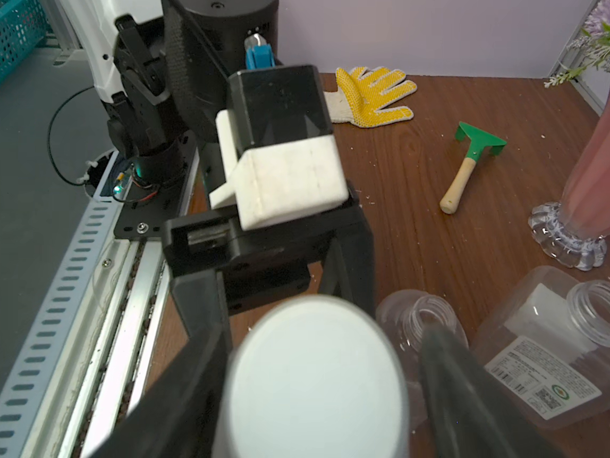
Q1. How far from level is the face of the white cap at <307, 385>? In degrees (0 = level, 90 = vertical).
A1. 6 deg

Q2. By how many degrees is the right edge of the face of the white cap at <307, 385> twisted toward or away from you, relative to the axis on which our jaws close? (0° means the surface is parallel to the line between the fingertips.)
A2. away by 4 deg

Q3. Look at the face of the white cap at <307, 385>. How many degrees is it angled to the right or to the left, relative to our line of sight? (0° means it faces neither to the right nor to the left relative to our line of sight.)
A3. right by 4 deg

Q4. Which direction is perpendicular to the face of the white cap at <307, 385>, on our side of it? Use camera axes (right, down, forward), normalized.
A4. (0.07, -0.45, -0.89)

